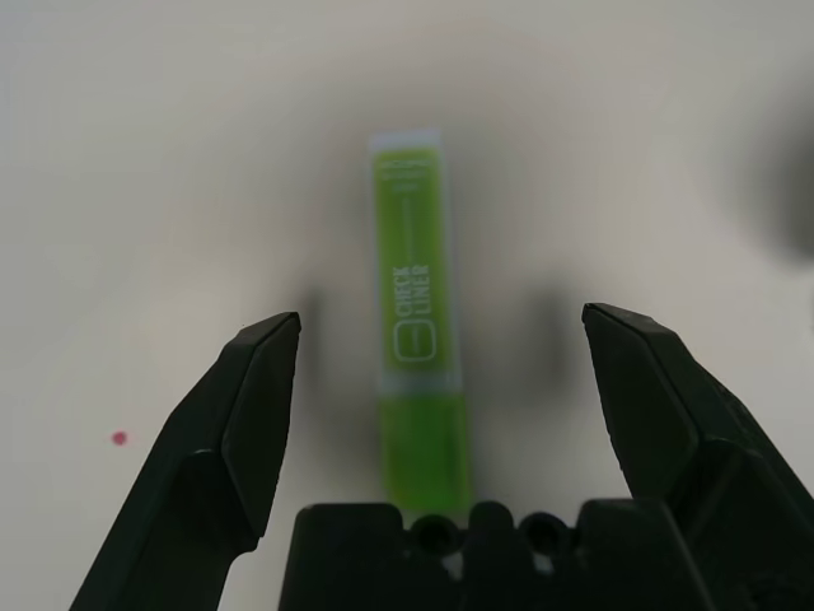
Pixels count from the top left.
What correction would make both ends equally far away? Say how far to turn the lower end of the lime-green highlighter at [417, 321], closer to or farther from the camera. Turn it 2° farther from the camera.
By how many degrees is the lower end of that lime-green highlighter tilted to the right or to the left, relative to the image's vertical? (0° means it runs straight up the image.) 3° to the right.
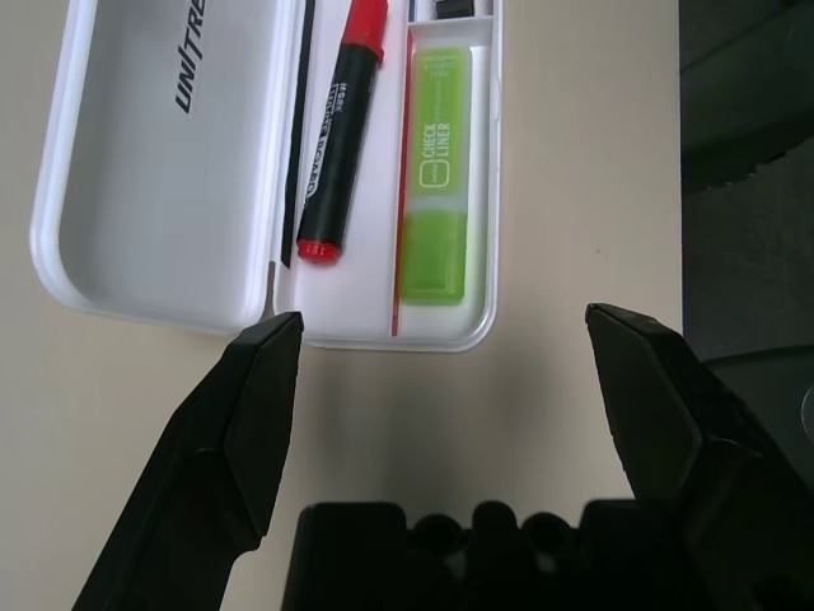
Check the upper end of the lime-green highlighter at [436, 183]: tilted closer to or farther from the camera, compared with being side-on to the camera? Farther from the camera.
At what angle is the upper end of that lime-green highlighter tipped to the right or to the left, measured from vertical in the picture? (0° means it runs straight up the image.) 1° to the right.
